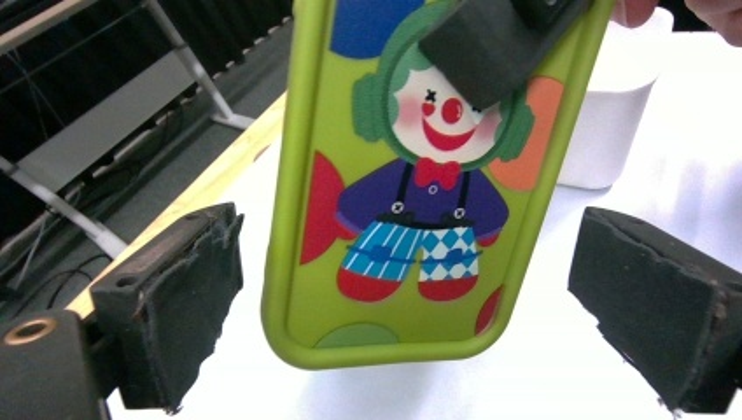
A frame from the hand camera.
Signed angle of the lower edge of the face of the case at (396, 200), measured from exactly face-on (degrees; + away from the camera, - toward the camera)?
19
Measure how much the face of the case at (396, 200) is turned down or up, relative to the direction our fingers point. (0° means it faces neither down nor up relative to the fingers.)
3 degrees down.
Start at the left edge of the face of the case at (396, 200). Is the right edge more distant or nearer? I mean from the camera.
More distant.
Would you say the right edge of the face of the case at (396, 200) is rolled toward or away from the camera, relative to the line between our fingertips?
Away.
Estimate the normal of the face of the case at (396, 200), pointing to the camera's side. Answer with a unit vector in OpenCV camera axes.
[0.23, 0.33, -0.91]
